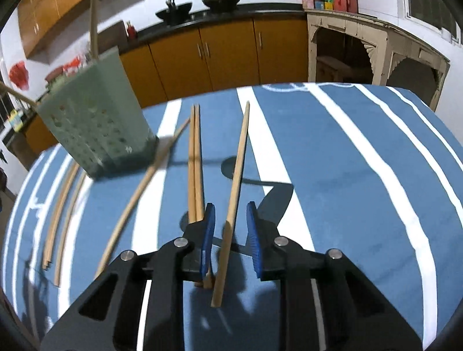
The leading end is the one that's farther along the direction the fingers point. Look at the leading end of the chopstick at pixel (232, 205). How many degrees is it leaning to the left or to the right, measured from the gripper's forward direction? 10° right
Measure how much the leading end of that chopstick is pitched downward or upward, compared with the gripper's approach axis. 33° up
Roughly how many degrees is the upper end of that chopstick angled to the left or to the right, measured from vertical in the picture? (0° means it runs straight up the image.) 9° right
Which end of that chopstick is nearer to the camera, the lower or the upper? lower
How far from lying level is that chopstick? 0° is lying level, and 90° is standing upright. 1°
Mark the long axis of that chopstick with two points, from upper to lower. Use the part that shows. (248, 101) and (215, 307)
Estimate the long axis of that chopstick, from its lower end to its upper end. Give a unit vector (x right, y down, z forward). (0.14, -0.78, 0.61)
